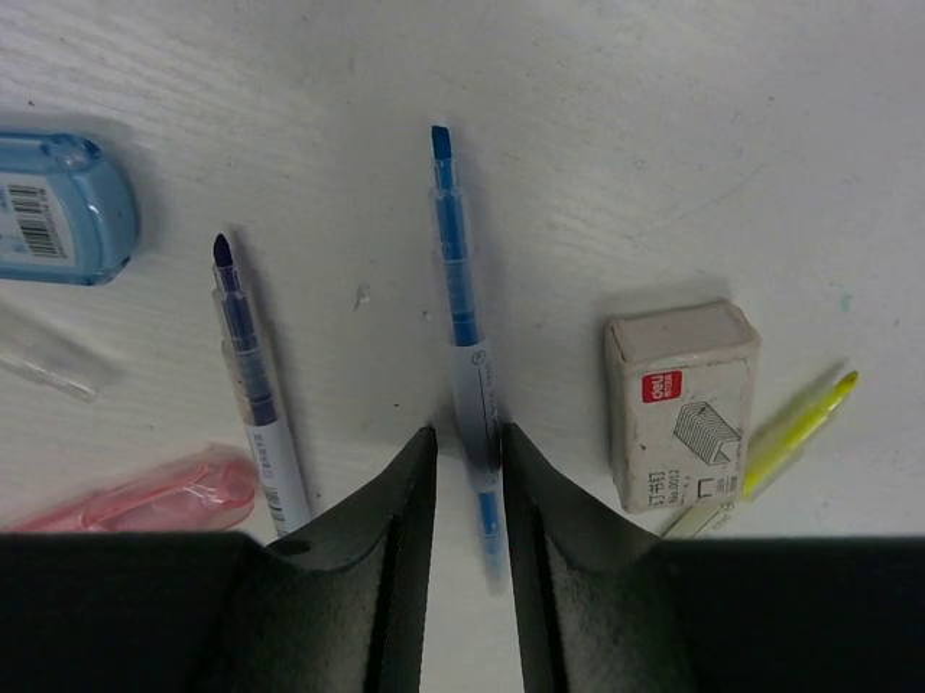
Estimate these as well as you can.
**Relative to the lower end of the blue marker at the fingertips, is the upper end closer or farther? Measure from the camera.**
Closer

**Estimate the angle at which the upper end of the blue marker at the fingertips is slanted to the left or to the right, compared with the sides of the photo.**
8 degrees to the left

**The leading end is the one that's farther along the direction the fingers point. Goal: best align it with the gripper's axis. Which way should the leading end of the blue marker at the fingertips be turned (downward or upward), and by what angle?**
Turn it 74 degrees downward

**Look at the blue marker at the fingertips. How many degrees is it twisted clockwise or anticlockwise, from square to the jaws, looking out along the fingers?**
6 degrees anticlockwise

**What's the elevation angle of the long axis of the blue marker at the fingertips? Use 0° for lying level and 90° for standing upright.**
2 degrees

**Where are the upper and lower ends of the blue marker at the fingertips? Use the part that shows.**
(437, 126) and (500, 574)

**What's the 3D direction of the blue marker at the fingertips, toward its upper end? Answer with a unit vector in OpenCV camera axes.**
[-0.12, -0.83, -0.55]

